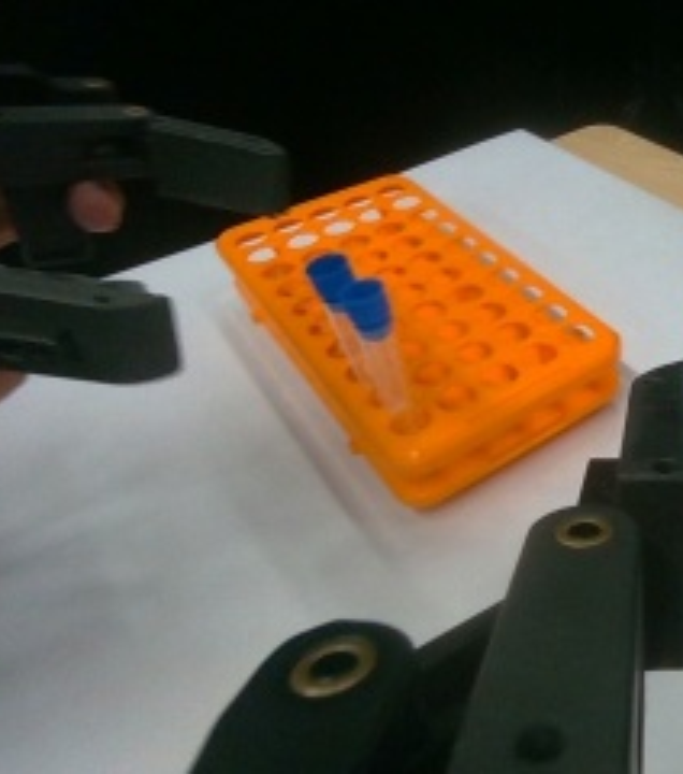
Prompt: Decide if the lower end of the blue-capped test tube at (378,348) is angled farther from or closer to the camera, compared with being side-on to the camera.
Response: Farther from the camera

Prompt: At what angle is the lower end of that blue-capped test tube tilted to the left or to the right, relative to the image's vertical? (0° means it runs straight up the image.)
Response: To the right by 15°

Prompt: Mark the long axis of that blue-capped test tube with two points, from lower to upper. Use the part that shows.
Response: (396,414) and (360,281)

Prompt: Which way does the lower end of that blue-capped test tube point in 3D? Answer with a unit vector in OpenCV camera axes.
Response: x=0.20, y=0.63, z=0.75

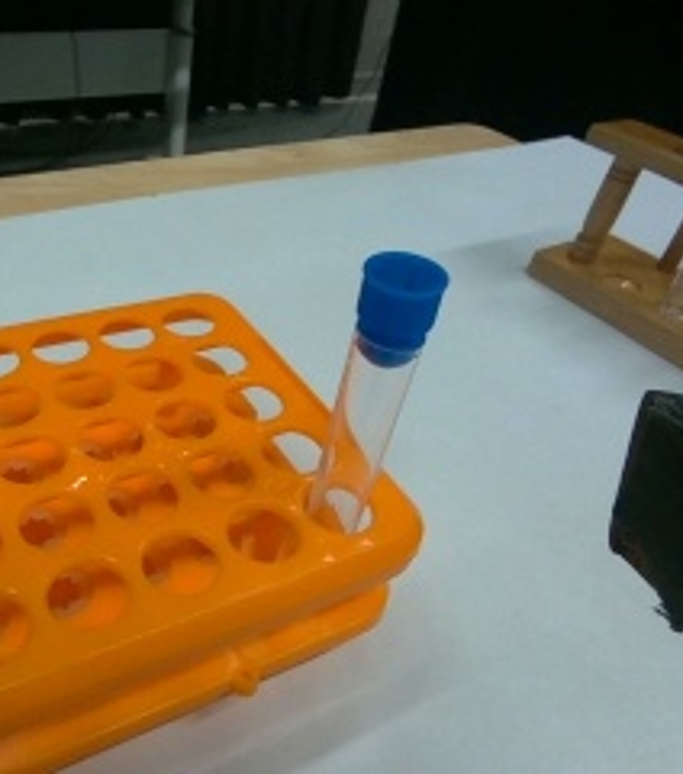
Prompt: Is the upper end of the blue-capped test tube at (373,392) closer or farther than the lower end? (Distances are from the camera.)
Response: Closer

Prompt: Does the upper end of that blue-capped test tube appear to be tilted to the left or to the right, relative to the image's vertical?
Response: To the right

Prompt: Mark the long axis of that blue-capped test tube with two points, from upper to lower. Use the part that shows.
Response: (417,254) and (330,526)

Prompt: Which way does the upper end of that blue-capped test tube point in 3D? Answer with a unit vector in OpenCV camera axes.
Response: x=0.21, y=-0.75, z=-0.63

